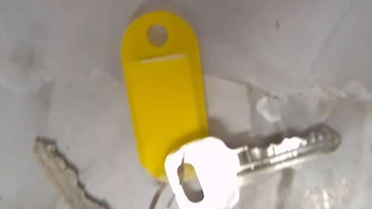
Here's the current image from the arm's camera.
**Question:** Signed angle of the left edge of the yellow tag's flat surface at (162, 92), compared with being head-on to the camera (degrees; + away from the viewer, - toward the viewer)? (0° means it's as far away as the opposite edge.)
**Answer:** 7

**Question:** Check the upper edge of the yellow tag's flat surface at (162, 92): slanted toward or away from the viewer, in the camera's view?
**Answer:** Toward.

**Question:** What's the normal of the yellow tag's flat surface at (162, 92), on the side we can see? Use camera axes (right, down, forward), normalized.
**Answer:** [-0.07, 0.25, -0.97]

